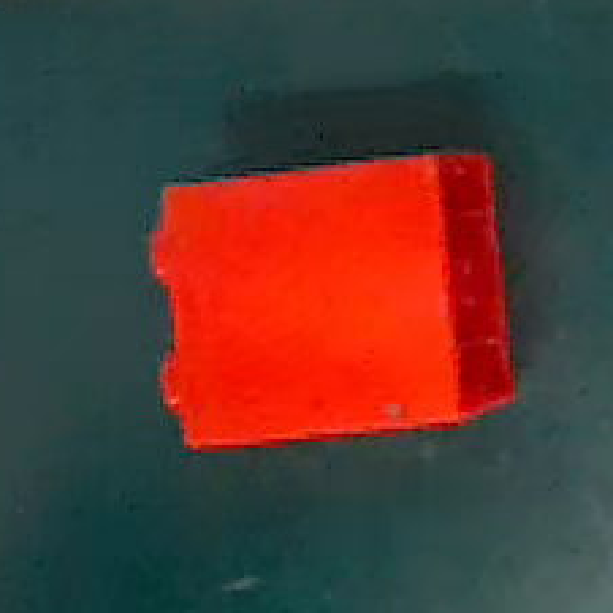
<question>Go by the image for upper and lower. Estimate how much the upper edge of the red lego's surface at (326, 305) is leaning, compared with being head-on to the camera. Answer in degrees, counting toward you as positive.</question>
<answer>6</answer>
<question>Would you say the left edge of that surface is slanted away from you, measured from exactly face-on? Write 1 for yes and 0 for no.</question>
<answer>1</answer>
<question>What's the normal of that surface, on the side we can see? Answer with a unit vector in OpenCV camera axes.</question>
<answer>(-0.46, 0.09, -0.88)</answer>
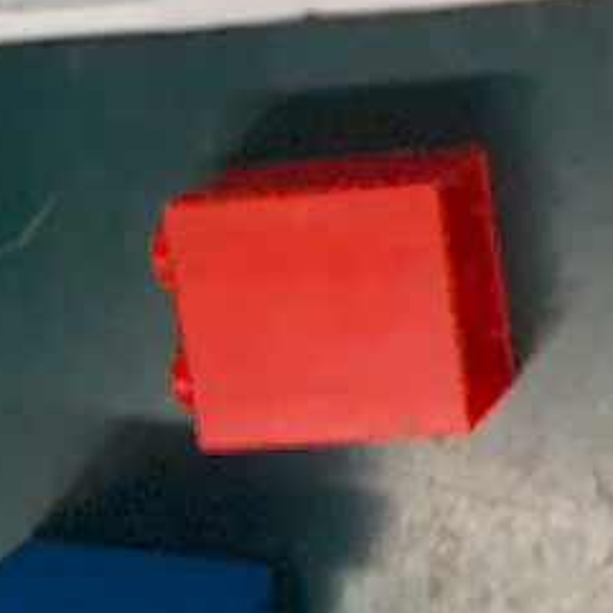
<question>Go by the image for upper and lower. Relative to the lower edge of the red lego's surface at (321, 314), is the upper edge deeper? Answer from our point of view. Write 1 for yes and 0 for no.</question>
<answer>0</answer>
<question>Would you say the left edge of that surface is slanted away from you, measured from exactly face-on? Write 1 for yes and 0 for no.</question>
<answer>1</answer>
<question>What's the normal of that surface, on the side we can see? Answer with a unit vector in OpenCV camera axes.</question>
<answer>(-0.44, 0.32, -0.84)</answer>
